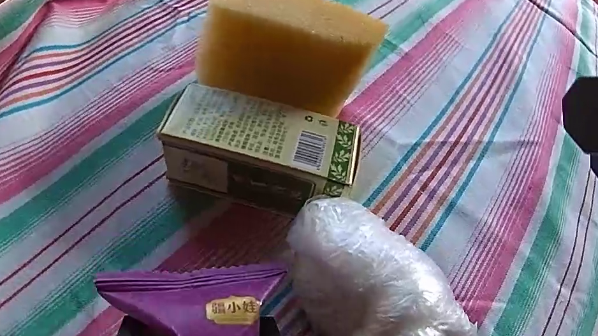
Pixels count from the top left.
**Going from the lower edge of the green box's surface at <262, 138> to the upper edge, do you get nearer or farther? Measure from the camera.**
Farther

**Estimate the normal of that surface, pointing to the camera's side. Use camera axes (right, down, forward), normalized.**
x=0.16, y=-0.60, z=-0.79

